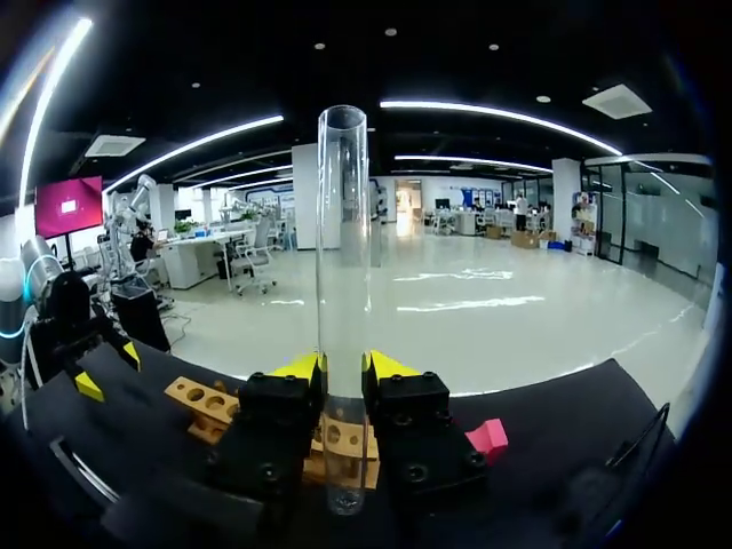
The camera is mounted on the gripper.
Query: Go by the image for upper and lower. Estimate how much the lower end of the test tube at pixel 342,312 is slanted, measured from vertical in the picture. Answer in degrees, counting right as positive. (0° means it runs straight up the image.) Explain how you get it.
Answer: Ends: lower 346,514; upper 344,105
Result: 0
